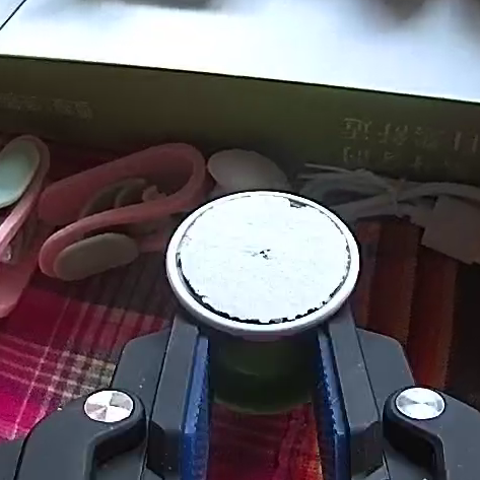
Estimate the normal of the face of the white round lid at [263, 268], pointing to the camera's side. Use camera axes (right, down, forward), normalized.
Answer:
[-0.04, -0.59, -0.80]
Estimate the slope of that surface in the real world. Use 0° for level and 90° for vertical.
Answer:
6°.
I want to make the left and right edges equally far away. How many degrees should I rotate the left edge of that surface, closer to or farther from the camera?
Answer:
Turn it closer to the camera by 1°.
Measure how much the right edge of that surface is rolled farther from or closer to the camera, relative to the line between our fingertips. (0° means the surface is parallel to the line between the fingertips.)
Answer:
Closer by 2°.
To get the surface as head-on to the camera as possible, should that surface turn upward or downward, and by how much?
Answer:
Turn it down by 34°.
